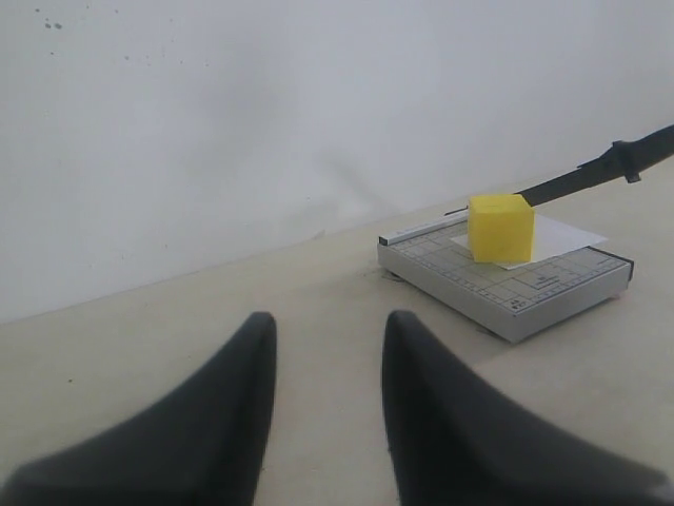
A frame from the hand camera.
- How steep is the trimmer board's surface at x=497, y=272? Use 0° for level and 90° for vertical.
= 2 degrees.
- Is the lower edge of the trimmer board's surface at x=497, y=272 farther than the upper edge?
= No.
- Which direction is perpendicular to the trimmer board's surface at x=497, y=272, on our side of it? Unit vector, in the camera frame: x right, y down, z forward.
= x=-0.08, y=-0.90, z=-0.43
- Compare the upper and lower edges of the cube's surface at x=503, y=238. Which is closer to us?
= The upper edge.
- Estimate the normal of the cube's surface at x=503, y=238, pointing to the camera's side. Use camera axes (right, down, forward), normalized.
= x=-0.12, y=0.42, z=-0.90
